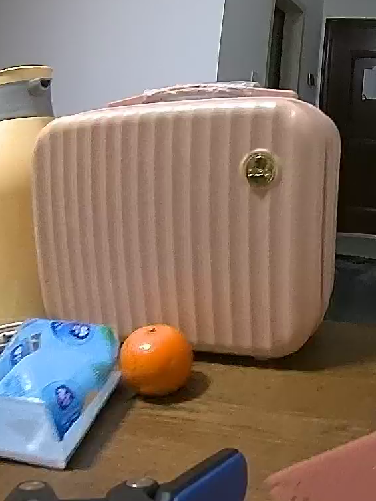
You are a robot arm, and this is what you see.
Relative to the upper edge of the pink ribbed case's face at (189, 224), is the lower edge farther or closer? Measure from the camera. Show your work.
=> Normal (right, down, forward): [-0.42, 0.22, -0.88]
Result: farther
